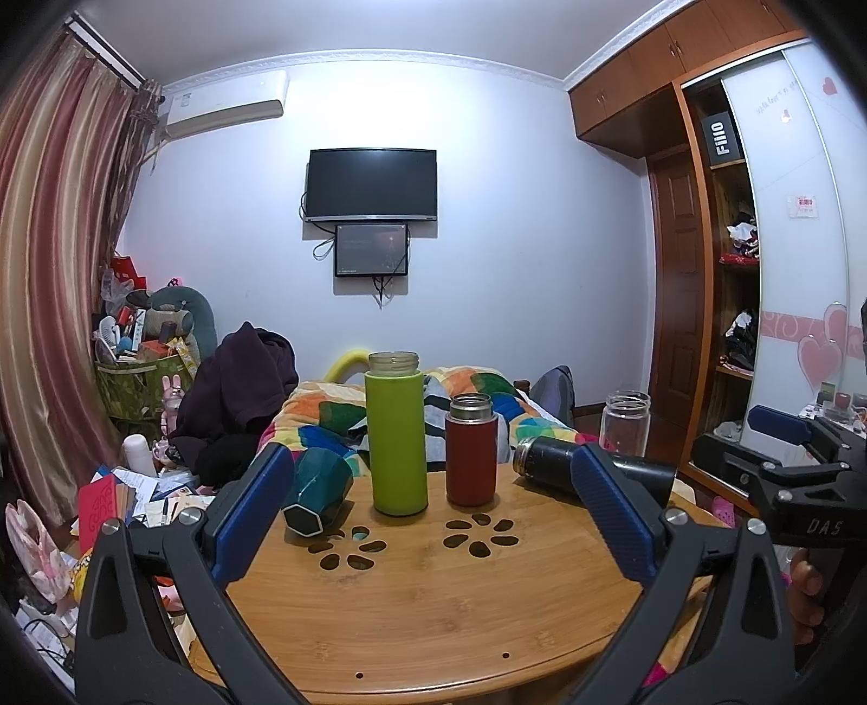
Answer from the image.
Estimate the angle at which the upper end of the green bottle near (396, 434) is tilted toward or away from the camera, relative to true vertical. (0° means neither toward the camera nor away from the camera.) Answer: 0°
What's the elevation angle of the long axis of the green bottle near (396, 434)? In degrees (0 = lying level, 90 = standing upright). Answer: 88°
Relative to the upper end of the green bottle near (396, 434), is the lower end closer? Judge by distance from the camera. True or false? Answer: False
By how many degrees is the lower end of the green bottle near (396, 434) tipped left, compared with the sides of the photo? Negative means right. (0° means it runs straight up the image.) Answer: -1
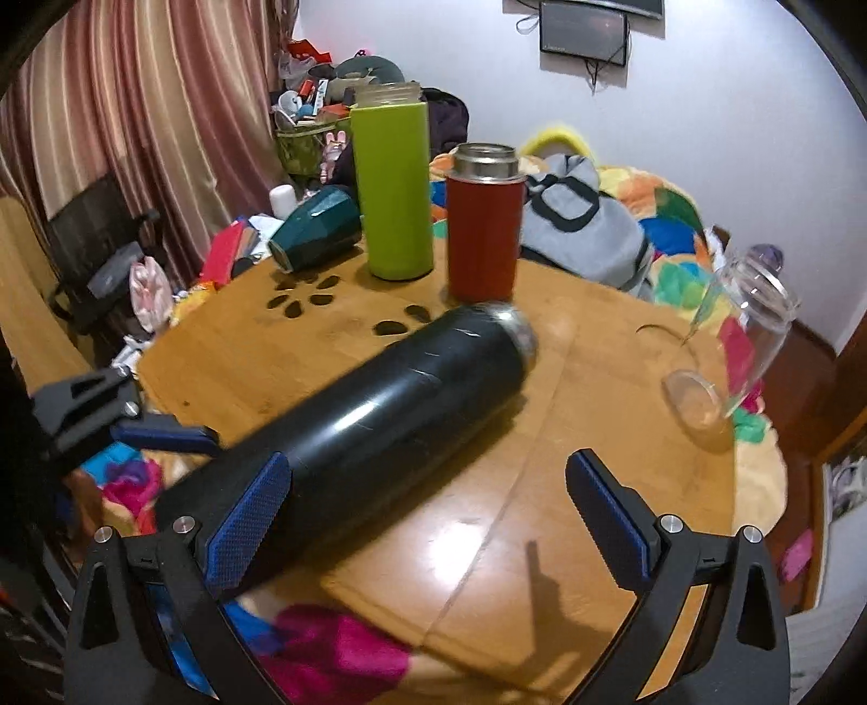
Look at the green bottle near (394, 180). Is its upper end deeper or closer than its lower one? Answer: Closer
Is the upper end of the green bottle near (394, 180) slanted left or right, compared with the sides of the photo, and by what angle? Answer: Left by 4°
